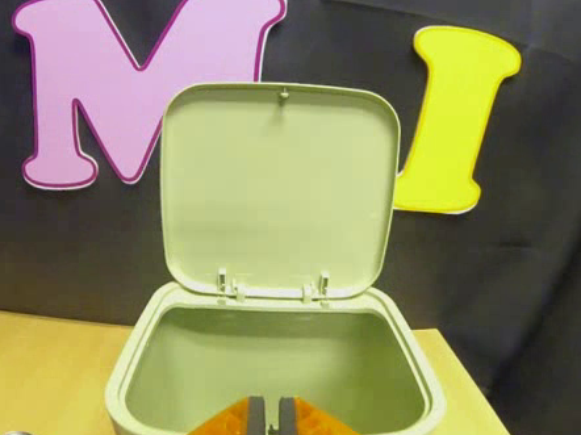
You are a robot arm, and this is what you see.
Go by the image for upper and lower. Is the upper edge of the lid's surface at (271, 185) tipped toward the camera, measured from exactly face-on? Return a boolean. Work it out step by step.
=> Normal (right, down, forward): (0.02, 0.32, -0.95)
Result: true
